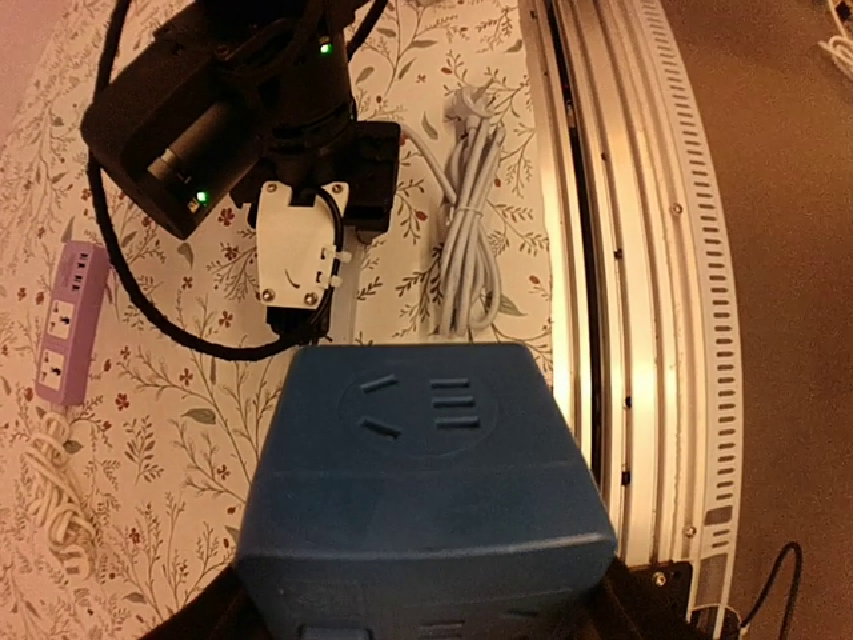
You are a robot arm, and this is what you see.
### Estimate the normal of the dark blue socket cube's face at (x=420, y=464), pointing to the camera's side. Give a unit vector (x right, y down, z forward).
(0.02, -0.87, -0.49)

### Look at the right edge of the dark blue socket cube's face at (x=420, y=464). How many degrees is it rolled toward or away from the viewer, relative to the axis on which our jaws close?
away by 1 deg

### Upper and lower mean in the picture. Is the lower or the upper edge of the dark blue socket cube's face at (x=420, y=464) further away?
upper

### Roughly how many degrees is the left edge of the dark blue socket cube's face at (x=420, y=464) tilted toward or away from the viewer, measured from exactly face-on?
toward by 1 deg

